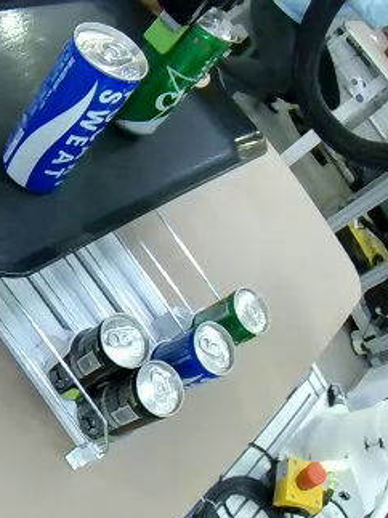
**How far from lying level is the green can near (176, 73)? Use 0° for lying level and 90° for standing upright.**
76°.

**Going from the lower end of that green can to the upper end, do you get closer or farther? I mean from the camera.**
Closer.

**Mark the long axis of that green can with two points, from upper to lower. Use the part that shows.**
(227, 16) and (125, 132)

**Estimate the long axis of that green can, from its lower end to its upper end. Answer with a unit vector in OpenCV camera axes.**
x=0.51, y=-0.28, z=-0.81

